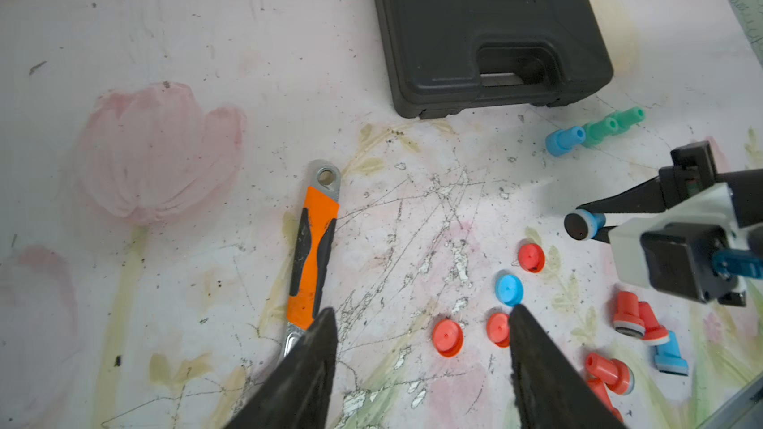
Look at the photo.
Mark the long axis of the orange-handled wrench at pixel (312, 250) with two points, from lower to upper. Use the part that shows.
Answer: (294, 355) and (327, 162)
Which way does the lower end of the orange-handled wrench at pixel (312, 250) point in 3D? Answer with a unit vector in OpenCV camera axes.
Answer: (-0.11, 0.99, -0.11)
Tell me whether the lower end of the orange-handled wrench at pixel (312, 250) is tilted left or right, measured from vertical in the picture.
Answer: left
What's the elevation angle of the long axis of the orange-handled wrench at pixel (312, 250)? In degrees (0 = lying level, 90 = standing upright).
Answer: 0 degrees
